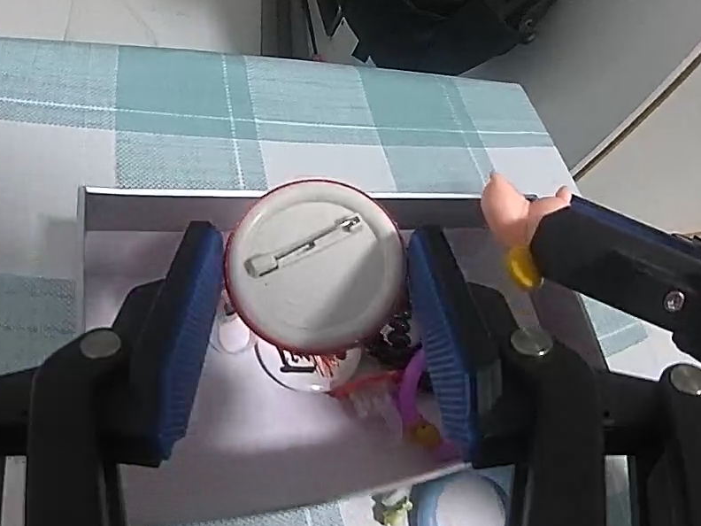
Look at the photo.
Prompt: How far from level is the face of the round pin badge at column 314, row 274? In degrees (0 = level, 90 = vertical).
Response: 25°

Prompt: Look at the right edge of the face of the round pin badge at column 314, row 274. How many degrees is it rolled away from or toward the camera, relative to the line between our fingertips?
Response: 0°

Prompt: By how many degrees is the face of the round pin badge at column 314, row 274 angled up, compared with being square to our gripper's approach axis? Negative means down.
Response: 44

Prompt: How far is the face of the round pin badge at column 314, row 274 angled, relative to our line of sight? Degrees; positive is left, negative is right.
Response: -1

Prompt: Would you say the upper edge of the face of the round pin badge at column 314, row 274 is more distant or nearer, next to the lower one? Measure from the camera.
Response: more distant

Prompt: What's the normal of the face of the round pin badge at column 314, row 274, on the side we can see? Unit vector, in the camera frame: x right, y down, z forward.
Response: [0.09, -0.21, -0.97]

